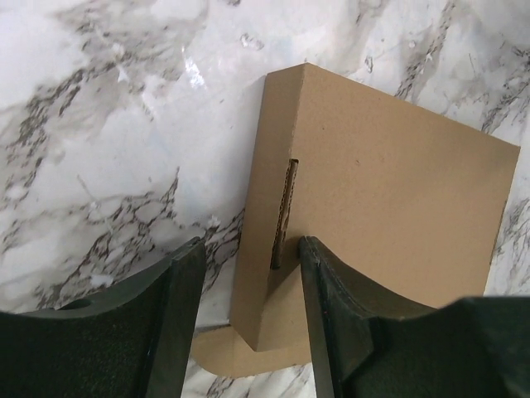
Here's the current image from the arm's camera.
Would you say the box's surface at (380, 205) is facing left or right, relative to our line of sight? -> Right
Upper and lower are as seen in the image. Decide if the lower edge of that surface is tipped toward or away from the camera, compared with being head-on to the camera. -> Away
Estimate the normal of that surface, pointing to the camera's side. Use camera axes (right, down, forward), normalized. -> x=0.47, y=0.17, z=-0.87
